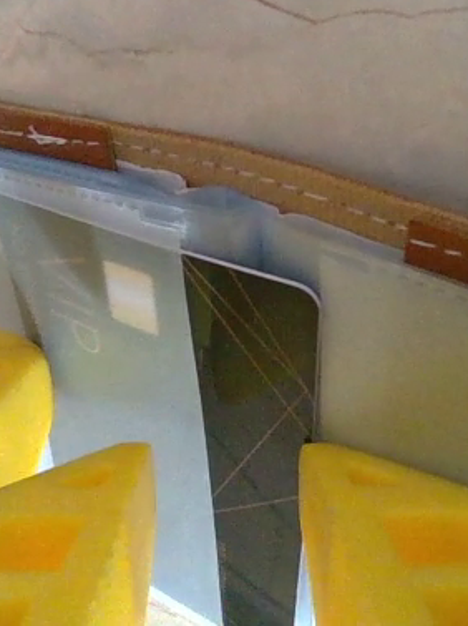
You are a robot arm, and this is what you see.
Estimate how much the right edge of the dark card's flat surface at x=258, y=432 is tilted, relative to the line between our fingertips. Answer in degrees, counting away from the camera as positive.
-28

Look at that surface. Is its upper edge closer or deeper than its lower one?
Closer.

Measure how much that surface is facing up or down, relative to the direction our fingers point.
3° down.

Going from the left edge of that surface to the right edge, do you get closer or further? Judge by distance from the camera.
Closer.

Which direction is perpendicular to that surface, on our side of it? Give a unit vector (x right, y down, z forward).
[-0.46, 0.53, -0.71]

